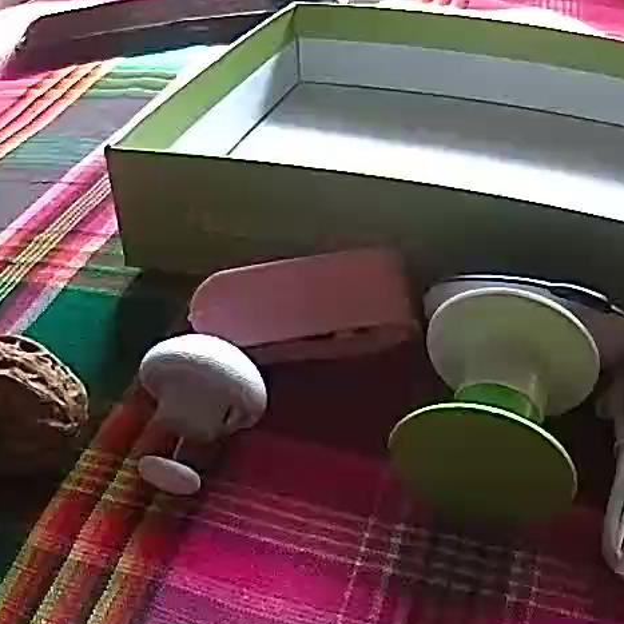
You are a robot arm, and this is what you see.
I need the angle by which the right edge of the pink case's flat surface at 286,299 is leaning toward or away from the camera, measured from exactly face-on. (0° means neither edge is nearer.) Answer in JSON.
{"direction": "toward", "degrees": 2}

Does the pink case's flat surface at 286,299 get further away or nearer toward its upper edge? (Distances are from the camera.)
Further away

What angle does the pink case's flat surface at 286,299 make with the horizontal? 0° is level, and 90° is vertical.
35°

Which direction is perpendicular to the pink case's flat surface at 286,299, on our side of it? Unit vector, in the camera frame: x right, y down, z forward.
(0.00, -0.33, -0.95)

